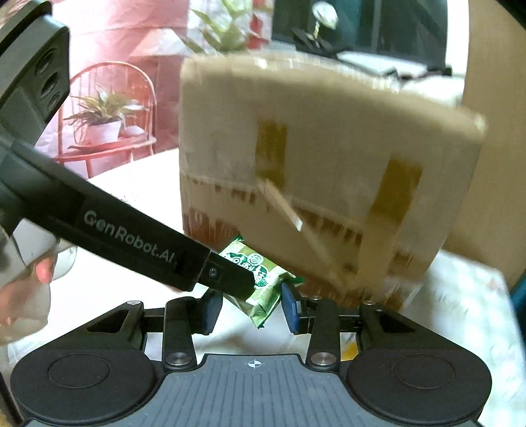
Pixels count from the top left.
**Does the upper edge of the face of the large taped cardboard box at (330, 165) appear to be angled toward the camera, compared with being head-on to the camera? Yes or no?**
yes

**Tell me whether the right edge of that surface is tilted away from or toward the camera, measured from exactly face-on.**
toward

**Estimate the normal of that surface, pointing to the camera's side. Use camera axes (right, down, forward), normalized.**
x=-0.49, y=0.41, z=-0.77

